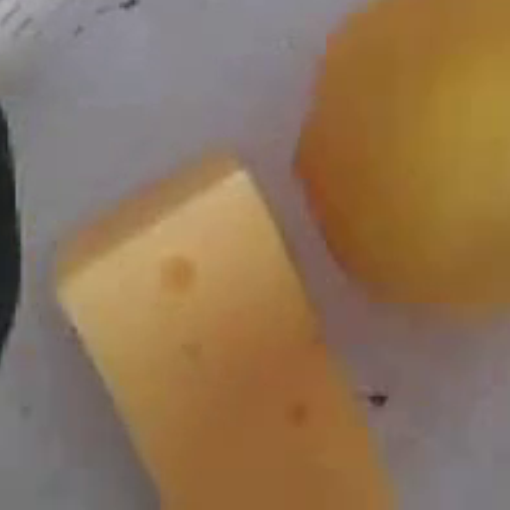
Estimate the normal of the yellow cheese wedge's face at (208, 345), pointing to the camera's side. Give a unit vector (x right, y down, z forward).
(0.25, 0.36, -0.90)
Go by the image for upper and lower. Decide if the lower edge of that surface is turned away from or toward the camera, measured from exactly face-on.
away from the camera
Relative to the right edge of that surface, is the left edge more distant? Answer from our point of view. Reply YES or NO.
NO
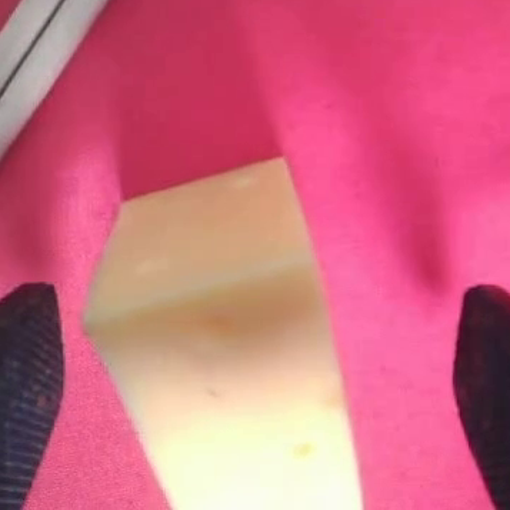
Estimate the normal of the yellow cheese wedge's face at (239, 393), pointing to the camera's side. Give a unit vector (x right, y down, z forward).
(0.16, 0.62, -0.77)
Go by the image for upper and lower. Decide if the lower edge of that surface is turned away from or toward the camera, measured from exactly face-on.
away from the camera
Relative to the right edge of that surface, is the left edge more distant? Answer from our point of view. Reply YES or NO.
NO
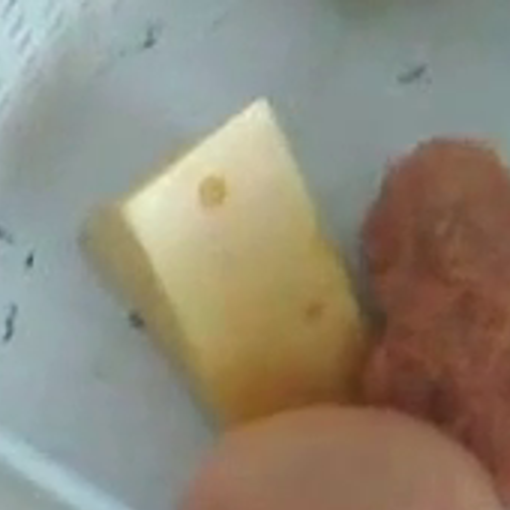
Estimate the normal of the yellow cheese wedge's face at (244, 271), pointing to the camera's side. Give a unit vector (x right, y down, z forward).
(0.39, 0.15, -0.91)
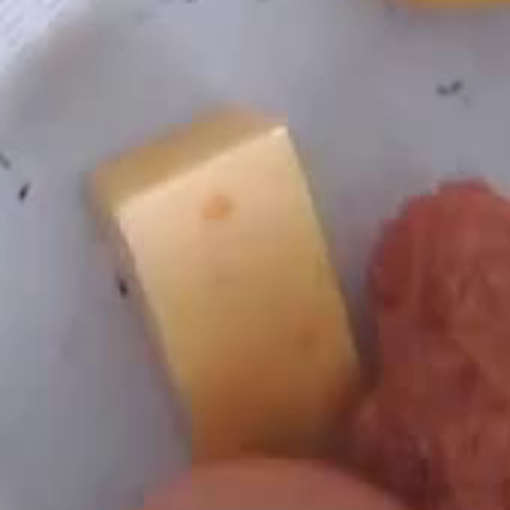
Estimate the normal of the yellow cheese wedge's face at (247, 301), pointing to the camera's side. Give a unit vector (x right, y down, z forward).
(0.29, 0.40, -0.87)
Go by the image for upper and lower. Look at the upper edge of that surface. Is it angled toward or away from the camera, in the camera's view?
toward the camera
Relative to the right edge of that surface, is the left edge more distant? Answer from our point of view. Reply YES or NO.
NO
